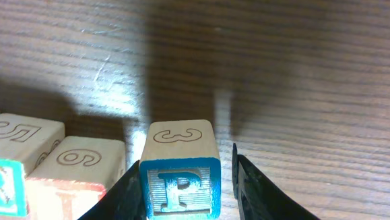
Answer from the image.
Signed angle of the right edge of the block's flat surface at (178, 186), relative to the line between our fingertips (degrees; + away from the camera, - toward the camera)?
2
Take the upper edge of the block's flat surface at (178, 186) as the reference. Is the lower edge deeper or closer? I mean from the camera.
deeper
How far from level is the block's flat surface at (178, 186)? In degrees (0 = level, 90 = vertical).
7 degrees
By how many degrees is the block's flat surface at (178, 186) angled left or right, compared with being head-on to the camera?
0 degrees
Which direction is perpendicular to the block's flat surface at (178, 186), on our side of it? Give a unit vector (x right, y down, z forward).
x=0.06, y=0.29, z=-0.96
